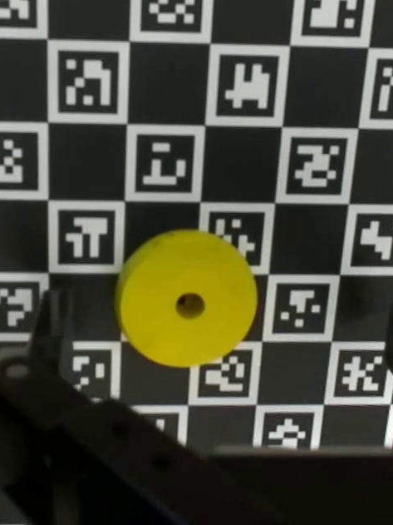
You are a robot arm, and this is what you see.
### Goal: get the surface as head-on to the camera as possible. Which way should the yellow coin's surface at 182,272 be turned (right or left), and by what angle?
Turn it left by 9 degrees

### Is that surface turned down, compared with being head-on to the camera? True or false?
True

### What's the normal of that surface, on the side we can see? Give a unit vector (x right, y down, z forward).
x=0.17, y=0.29, z=-0.94

